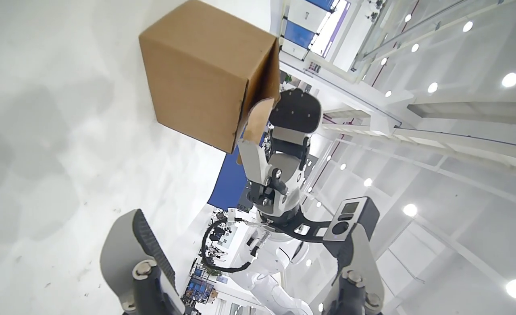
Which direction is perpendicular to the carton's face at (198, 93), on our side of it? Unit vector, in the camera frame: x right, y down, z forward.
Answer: (-0.29, 0.67, -0.68)
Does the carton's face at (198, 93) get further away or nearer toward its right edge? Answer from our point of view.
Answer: nearer
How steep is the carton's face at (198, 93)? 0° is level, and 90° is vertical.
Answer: 89 degrees
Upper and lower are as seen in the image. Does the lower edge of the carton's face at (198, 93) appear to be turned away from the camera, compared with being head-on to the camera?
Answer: yes
